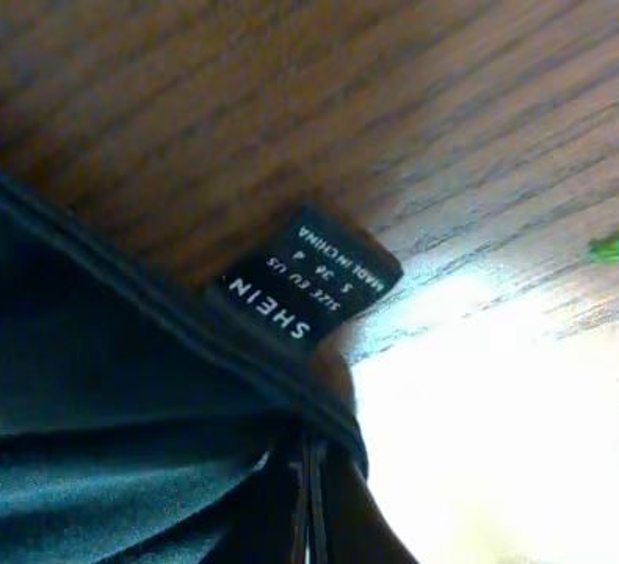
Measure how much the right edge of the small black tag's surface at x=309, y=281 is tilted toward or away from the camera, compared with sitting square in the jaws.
2 degrees away
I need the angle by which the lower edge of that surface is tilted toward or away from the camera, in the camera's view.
30 degrees away
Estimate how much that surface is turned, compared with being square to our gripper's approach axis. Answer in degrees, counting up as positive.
-5
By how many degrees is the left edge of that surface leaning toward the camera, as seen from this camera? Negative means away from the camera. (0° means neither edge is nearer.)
1
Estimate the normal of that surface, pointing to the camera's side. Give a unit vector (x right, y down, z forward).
[0.02, 0.50, -0.87]
